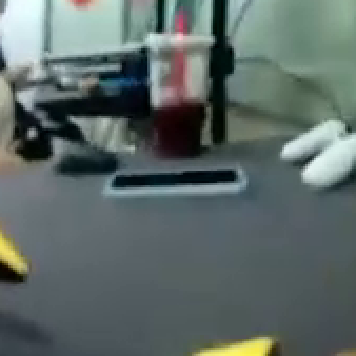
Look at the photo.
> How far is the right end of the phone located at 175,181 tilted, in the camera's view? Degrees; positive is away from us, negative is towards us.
-7
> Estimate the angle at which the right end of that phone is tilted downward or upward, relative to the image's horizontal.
2 degrees up
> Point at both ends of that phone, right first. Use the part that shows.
245,179 and 105,183
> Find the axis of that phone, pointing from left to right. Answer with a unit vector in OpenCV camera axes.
(0.99, -0.03, -0.11)
